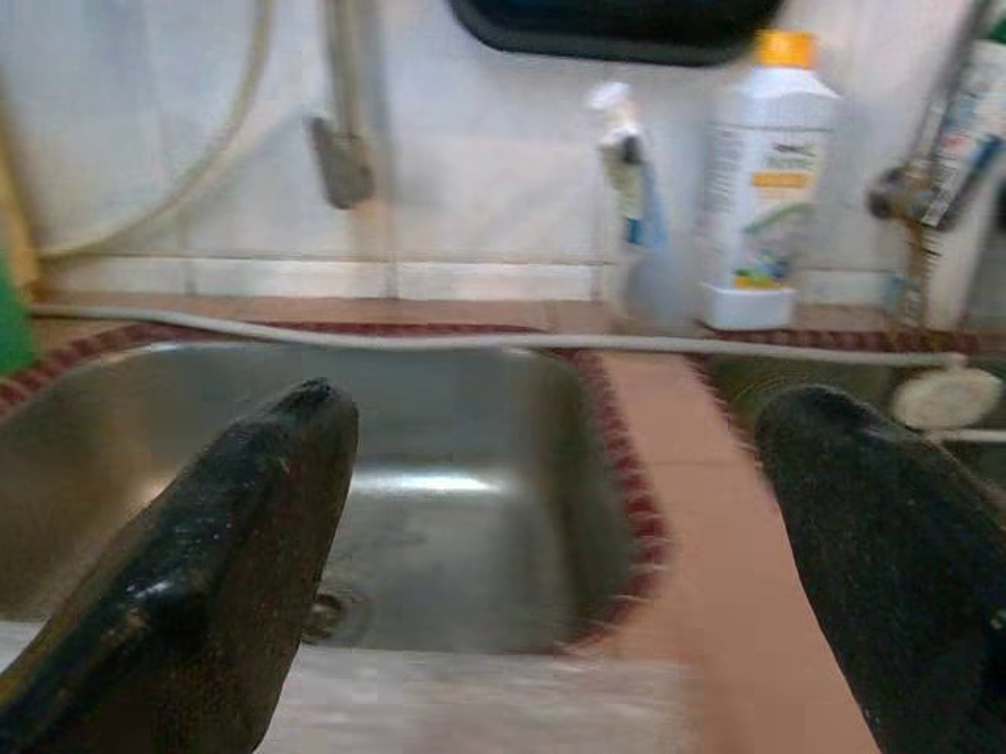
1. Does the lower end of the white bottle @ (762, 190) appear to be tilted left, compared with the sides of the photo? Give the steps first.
Ends: lower (740, 331); upper (787, 30)
Result: yes
